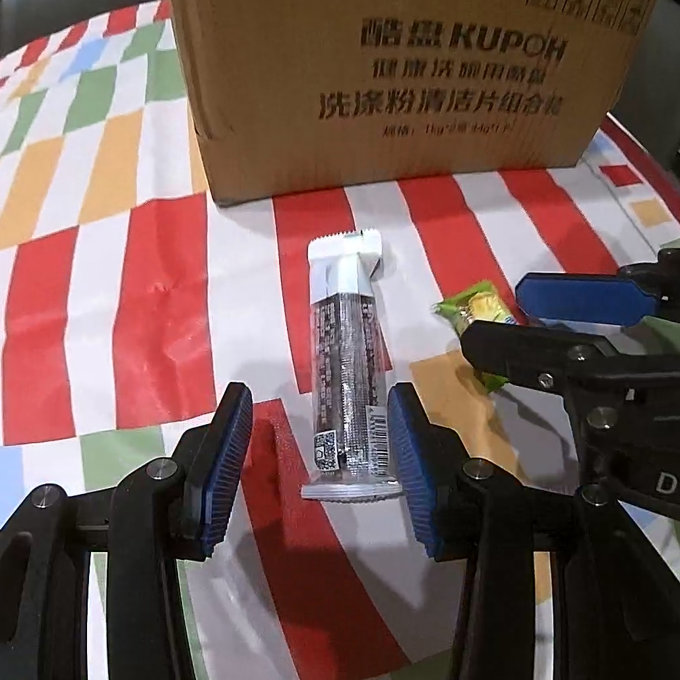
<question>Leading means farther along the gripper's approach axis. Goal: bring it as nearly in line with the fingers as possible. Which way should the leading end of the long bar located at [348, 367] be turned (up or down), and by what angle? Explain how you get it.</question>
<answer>Ends: upper [337, 232]; lower [357, 502]
Axis, lower to upper (right, down, forward): (-0.06, -0.90, 0.43)
Fingers: (-0.06, -0.38, 0.92)
Result: turn it down by 42 degrees</answer>
